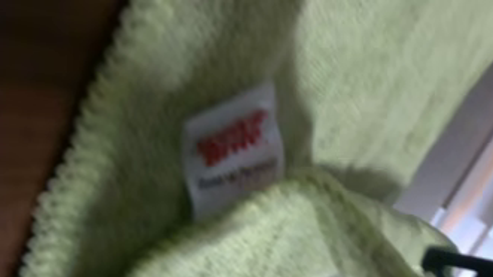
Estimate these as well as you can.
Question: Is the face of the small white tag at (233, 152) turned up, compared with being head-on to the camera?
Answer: No

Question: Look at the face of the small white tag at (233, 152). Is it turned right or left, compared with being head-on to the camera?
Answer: Right

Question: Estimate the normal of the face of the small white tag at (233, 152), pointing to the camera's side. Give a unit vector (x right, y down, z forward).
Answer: (0.65, 0.39, -0.65)

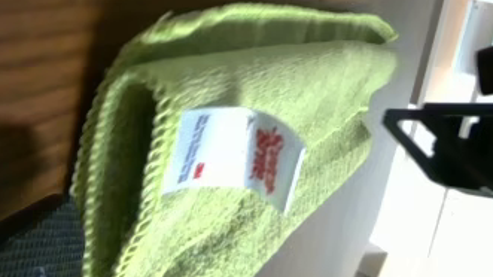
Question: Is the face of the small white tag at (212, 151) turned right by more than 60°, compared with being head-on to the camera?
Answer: No

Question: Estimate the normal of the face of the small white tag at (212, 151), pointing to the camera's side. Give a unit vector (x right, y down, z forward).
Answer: (0.76, 0.32, -0.56)

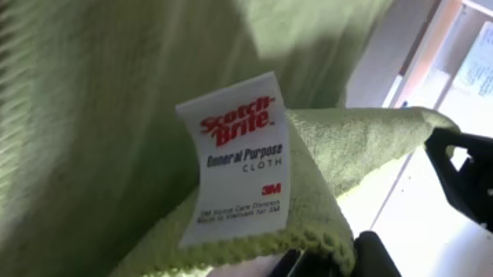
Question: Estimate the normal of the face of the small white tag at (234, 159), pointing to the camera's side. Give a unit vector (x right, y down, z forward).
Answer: (-0.38, -0.58, -0.72)

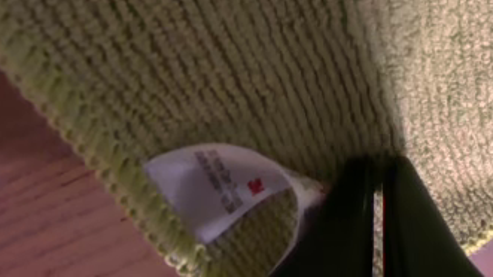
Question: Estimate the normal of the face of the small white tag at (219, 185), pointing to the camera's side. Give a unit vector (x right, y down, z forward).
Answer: (0.05, 0.59, -0.81)

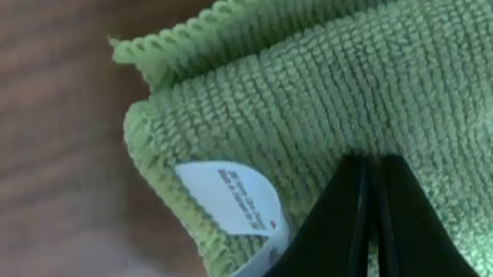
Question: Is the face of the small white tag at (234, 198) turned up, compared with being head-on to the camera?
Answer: No

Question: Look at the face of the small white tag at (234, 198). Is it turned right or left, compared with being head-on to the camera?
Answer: Left

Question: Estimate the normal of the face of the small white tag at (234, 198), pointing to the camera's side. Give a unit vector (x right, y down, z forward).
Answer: (-0.18, 0.67, -0.72)

